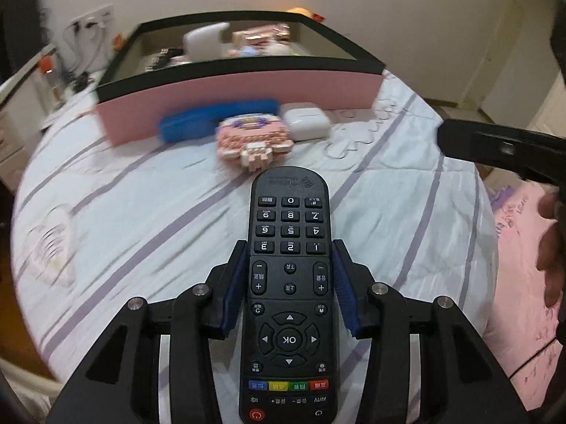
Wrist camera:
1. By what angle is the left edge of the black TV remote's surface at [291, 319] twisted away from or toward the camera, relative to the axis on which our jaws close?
toward by 3 degrees
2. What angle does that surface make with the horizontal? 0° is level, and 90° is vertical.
5 degrees
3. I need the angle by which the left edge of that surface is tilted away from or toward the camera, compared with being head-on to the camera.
toward by 5 degrees
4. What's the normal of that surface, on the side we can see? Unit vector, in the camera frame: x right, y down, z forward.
[0.06, -0.55, -0.84]
